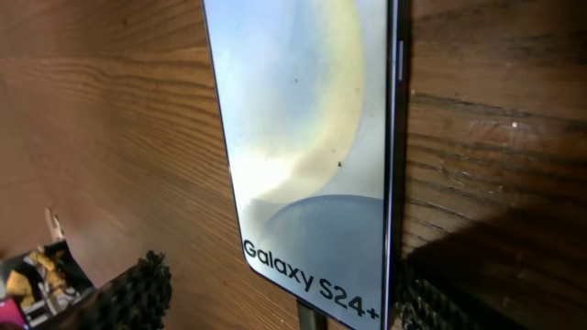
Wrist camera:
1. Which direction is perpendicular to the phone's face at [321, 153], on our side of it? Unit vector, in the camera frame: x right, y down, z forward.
[-0.63, 0.28, -0.72]
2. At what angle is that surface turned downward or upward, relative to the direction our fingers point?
Upward by 4 deg.
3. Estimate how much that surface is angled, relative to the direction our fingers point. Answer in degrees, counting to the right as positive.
-39
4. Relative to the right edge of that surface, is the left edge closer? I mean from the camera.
Nope.
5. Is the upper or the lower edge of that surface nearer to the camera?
The upper edge.
